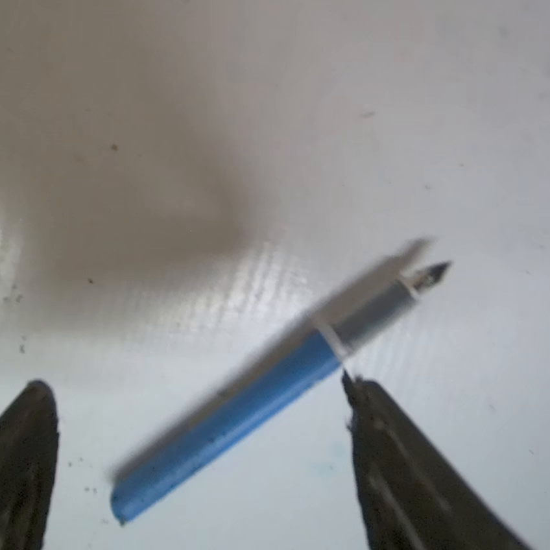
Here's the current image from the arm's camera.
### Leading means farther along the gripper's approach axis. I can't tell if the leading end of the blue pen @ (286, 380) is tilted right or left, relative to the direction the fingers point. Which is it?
right

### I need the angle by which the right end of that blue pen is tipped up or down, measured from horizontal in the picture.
36° up

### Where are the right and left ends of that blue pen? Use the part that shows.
(448, 263) and (111, 506)

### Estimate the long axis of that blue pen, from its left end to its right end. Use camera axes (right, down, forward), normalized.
(0.84, -0.54, 0.09)

